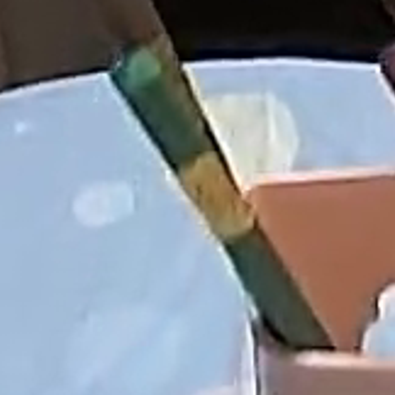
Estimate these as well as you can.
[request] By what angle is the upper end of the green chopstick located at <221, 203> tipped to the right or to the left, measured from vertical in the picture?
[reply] 31 deg left
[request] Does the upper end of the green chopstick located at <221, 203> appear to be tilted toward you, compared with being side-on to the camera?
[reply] yes
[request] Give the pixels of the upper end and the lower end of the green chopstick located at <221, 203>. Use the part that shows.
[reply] <129, 47> and <313, 360>
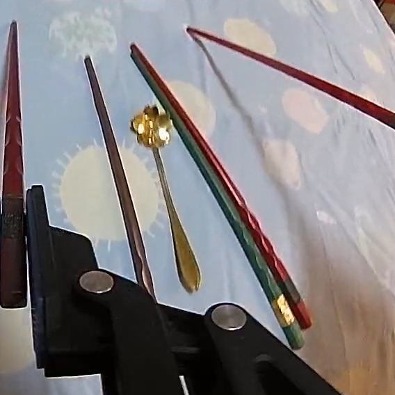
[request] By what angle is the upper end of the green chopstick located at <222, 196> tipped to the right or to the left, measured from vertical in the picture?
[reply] 29 deg left
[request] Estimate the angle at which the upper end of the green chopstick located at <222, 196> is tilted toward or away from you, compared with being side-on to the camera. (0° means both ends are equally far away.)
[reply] 7 deg away
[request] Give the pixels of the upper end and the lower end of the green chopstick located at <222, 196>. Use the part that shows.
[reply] <129, 48> and <299, 349>
